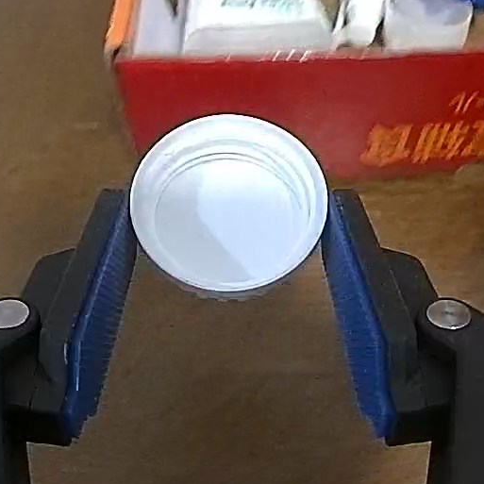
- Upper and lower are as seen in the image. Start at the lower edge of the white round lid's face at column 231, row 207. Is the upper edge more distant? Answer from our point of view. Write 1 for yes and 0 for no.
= 1
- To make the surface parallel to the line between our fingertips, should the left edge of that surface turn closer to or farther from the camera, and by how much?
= Turn it farther from the camera by 1°
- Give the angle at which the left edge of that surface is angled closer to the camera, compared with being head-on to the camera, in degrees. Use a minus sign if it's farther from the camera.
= 2
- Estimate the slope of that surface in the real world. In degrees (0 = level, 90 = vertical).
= 11°
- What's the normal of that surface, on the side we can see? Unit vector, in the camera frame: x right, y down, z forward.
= [0.05, -0.40, -0.92]
